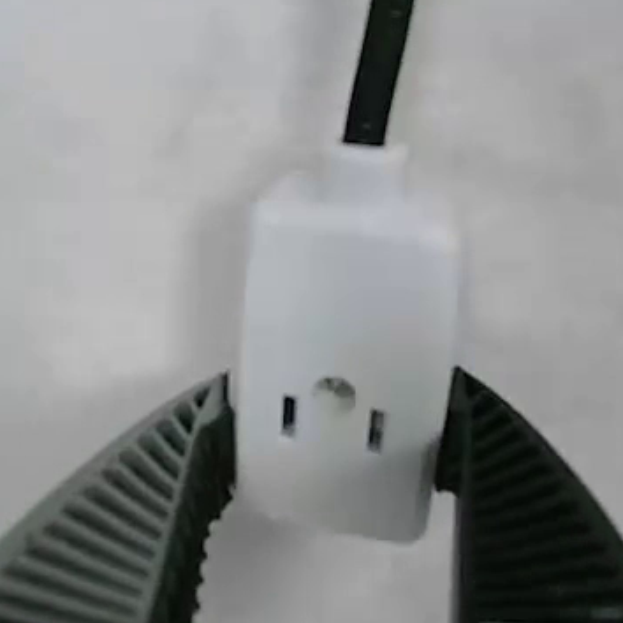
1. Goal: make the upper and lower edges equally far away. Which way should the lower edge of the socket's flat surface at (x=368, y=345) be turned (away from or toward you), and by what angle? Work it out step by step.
Normal (right, down, forward): [-0.13, 0.33, -0.93]
Result: turn it 22 degrees toward me
